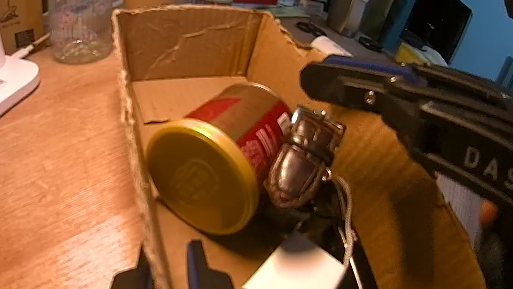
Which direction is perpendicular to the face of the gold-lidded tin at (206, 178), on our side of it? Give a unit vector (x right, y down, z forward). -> (-0.36, 0.45, -0.82)
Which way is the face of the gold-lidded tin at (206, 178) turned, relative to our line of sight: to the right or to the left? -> to the left
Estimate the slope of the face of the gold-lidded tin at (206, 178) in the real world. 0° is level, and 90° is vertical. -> 85°
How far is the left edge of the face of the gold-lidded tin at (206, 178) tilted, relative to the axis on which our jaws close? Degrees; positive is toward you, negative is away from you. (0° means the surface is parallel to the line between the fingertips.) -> -36
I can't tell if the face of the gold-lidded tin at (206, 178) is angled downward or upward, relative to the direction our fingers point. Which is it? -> downward
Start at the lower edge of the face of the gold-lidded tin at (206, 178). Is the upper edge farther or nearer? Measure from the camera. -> nearer
